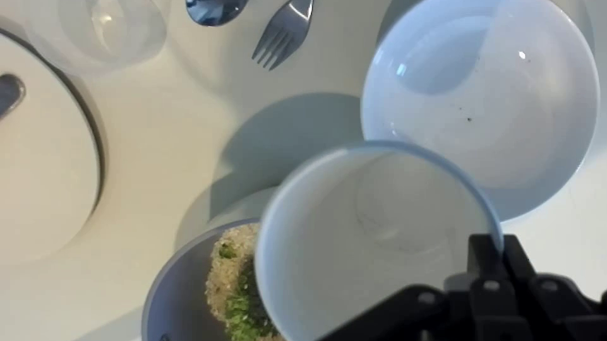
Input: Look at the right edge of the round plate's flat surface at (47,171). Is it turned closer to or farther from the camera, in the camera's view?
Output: Closer
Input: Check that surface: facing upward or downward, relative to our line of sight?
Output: Down
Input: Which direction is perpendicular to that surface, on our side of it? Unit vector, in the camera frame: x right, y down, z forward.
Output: [-0.20, 0.25, -0.95]
